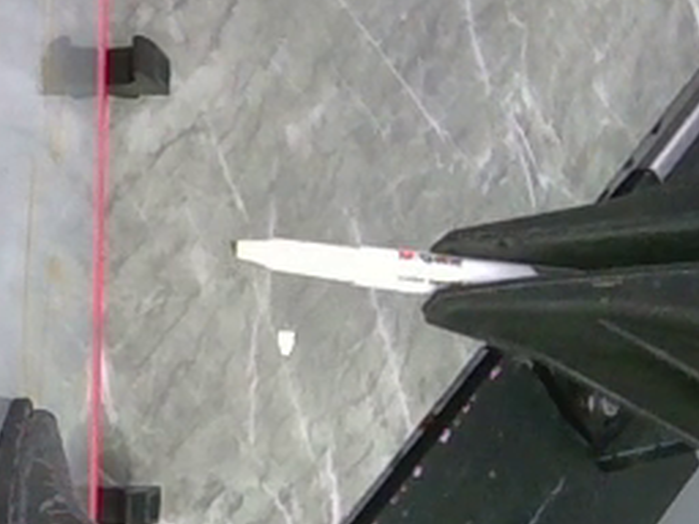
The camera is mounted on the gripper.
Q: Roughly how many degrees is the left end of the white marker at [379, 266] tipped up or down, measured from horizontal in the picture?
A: 5° up.
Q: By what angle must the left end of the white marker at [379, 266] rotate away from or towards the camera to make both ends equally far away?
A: Turn it 3° away from the camera.
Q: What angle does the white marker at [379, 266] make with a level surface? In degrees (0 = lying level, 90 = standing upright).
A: 39°.
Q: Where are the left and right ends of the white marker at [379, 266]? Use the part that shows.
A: [235, 254] and [533, 279]
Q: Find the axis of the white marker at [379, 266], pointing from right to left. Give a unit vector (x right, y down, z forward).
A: x=-1.00, y=-0.09, z=-0.03
